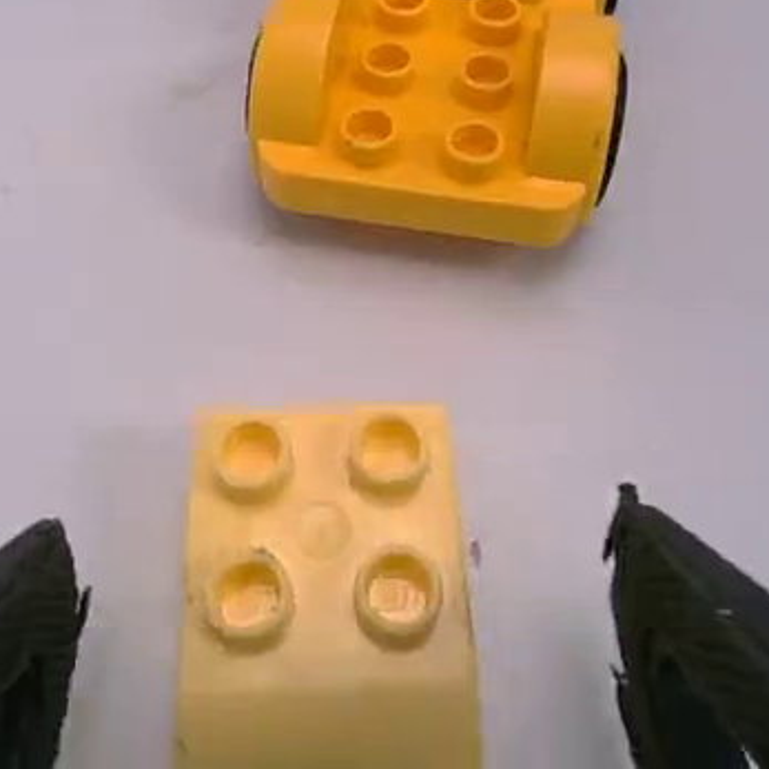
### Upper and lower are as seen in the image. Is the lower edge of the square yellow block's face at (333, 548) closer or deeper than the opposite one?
closer

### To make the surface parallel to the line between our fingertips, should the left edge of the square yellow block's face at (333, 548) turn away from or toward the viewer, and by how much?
turn it toward the viewer by 1 degree

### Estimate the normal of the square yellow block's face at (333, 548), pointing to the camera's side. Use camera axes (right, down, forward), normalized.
x=0.02, y=-0.47, z=-0.88

